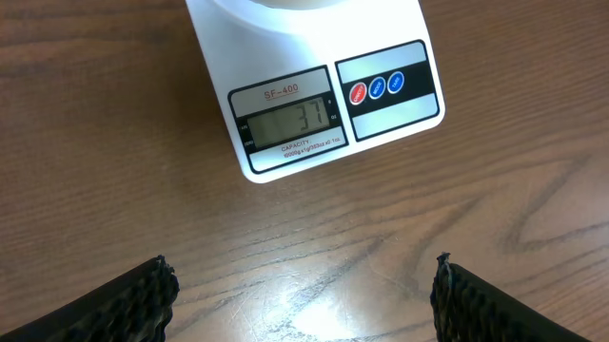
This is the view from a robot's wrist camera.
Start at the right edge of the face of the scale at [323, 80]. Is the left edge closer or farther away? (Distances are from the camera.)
Closer
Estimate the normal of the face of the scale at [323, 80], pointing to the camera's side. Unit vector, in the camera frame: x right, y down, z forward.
[0.20, 0.09, -0.98]
